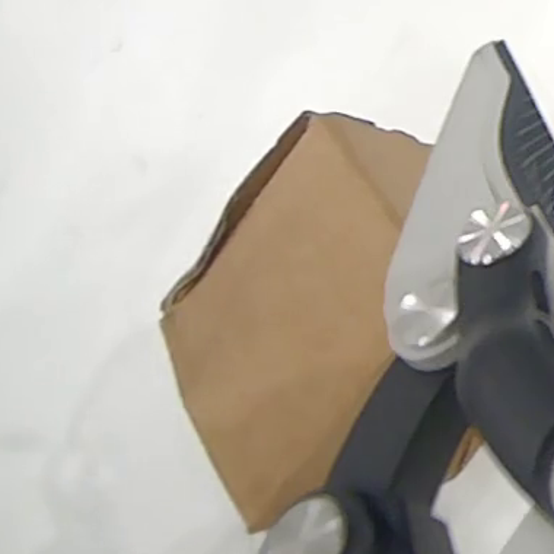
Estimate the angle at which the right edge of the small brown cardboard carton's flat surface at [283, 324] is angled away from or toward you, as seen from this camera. Toward me by 45°.
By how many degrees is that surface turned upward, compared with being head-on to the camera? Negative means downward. 1
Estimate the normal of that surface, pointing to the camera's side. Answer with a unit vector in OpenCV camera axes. x=-0.72, y=-0.06, z=-0.70
